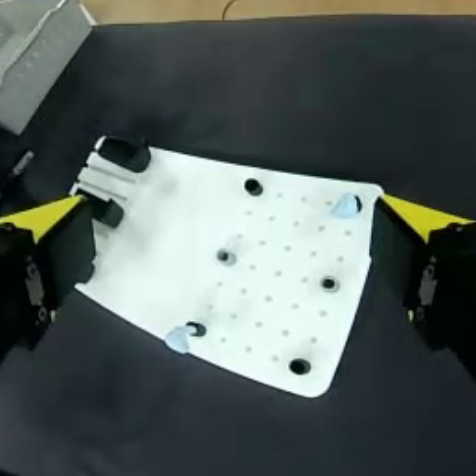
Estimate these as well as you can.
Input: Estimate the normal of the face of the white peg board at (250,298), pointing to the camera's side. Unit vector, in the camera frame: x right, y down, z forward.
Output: x=-0.38, y=-0.30, z=-0.88
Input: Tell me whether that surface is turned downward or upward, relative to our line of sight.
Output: up
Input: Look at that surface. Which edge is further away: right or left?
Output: left
